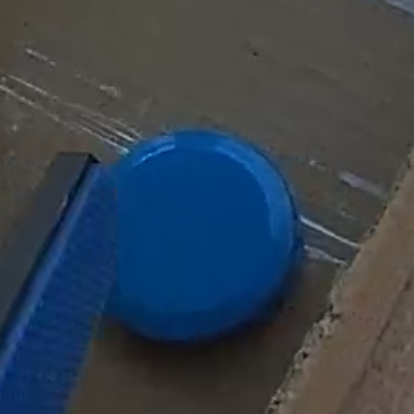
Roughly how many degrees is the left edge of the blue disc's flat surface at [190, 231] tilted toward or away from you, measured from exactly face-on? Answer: away by 16 deg
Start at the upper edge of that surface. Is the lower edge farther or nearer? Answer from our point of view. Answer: nearer
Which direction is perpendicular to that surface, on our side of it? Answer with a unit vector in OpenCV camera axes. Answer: x=-0.25, y=-0.38, z=-0.89
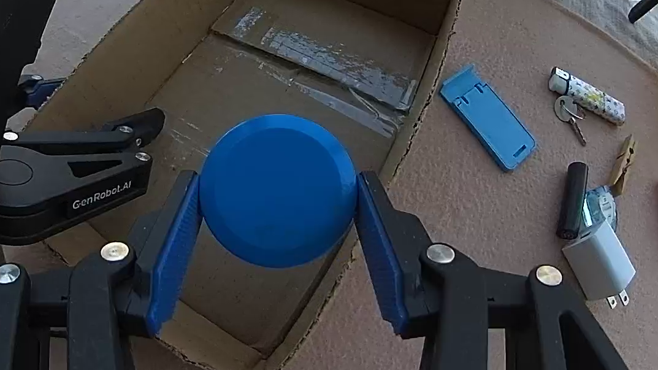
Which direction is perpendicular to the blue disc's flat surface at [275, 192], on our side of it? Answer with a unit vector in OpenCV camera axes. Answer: x=0.12, y=-0.06, z=-0.99
